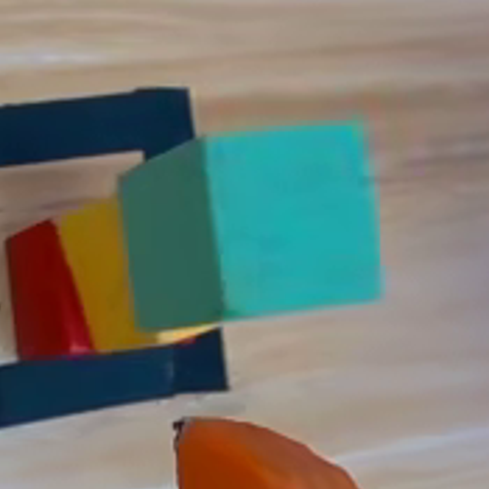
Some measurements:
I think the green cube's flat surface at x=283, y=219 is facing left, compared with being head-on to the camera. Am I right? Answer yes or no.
no
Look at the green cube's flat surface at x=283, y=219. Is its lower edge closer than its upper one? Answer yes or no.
yes
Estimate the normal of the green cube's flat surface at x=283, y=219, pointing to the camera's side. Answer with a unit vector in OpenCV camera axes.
(0.54, -0.14, -0.83)
